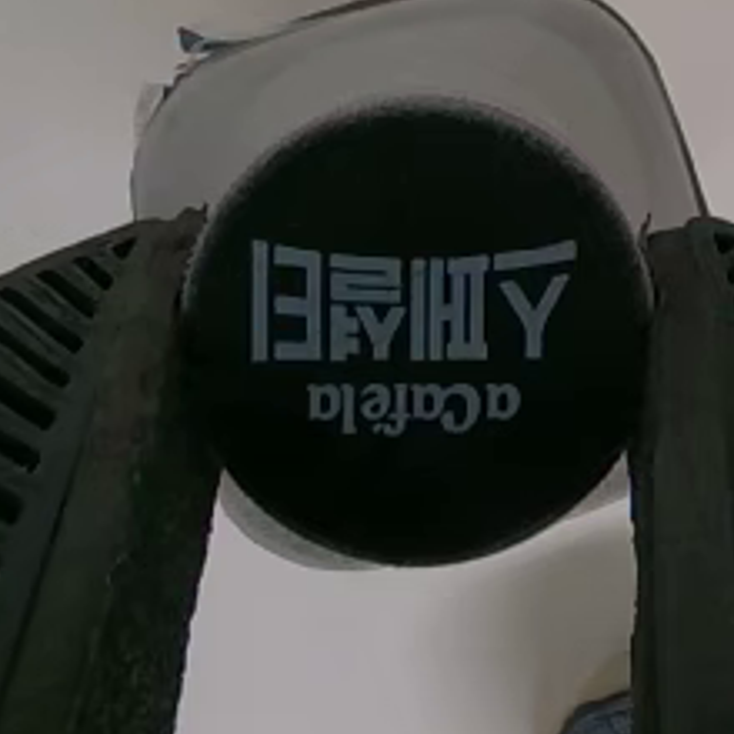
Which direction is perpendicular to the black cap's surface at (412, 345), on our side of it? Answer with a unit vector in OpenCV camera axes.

x=-0.10, y=0.22, z=-0.97

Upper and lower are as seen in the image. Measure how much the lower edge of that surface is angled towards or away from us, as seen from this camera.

12° away

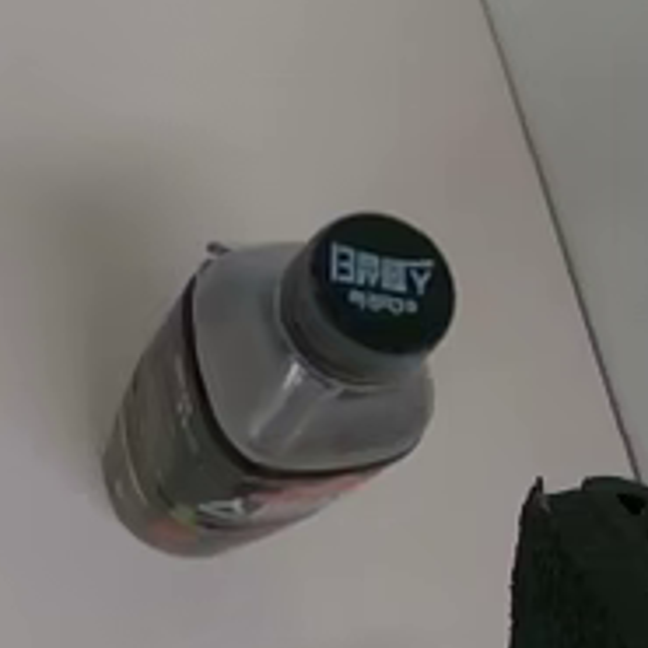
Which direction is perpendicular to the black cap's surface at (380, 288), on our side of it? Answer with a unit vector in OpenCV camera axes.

x=0.37, y=-0.38, z=-0.85

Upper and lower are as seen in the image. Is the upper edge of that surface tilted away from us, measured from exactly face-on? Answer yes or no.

yes

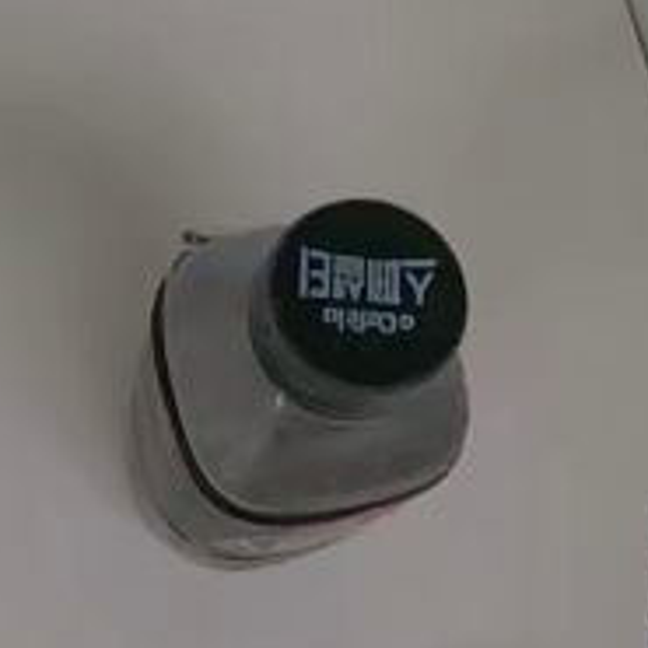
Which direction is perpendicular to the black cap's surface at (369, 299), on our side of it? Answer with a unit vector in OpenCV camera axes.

x=0.22, y=-0.31, z=-0.92

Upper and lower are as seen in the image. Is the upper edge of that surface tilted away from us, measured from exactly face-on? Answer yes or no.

yes

